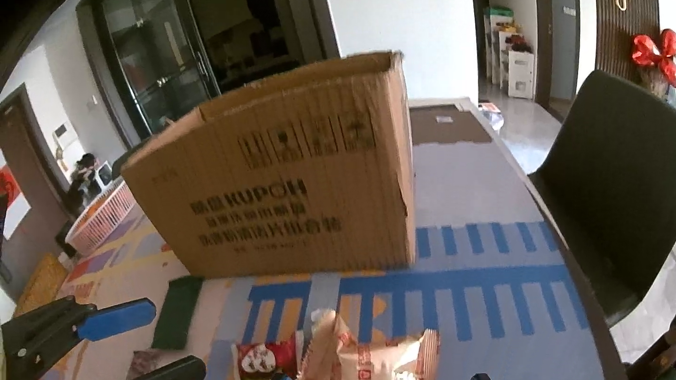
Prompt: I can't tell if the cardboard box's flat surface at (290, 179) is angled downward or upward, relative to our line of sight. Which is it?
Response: Downward.

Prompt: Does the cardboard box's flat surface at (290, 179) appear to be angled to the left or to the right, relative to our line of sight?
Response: To the left.

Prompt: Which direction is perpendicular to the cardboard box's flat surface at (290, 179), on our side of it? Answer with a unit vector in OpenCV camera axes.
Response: [-0.19, 0.57, -0.80]

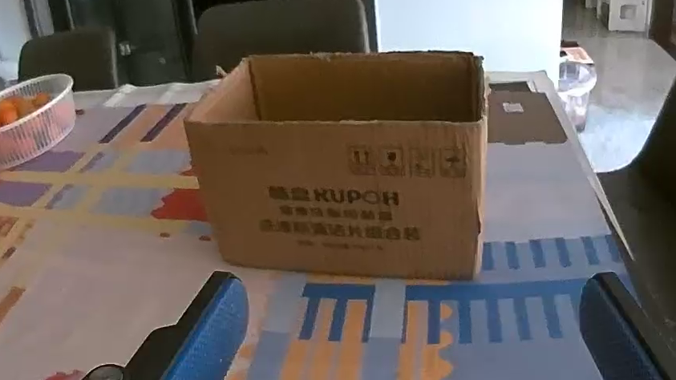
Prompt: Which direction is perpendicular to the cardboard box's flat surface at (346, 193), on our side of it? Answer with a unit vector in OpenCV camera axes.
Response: [-0.23, 0.58, -0.78]

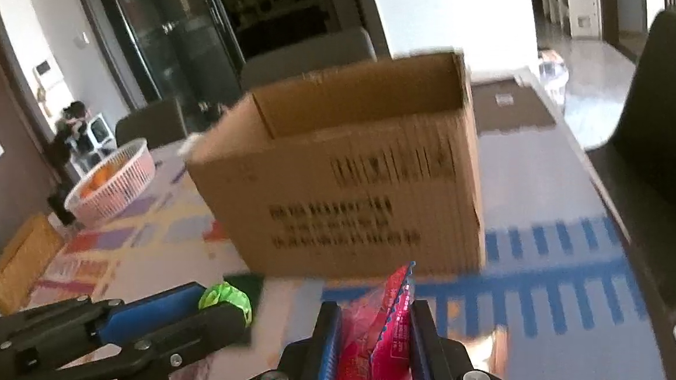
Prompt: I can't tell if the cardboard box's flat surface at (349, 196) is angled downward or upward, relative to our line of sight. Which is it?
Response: Downward.

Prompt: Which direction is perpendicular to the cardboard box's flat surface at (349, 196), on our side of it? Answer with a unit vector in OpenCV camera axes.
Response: [-0.25, 0.64, -0.73]

